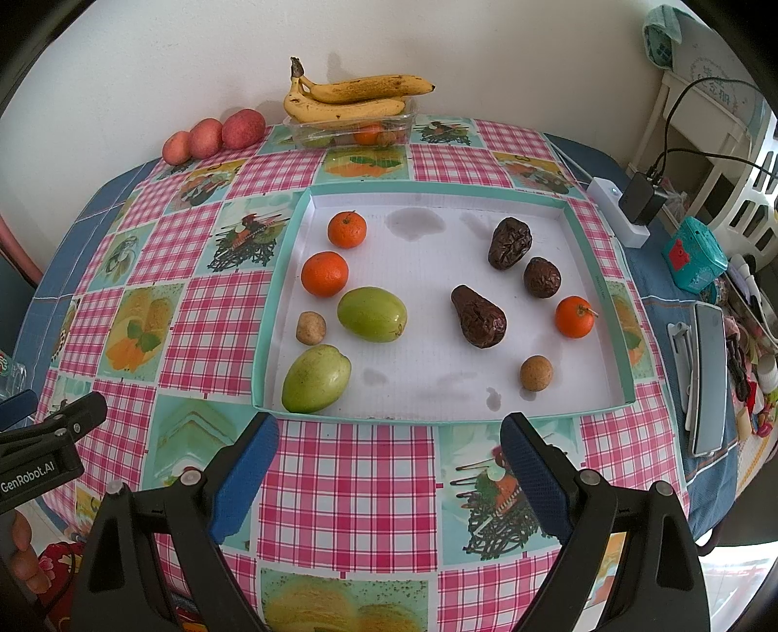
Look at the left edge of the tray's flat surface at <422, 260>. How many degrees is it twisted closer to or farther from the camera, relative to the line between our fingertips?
1 deg farther.

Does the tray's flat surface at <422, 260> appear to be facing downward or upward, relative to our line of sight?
Up.

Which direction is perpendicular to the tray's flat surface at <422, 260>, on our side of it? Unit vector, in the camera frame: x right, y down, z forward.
[-0.01, -0.49, -0.87]

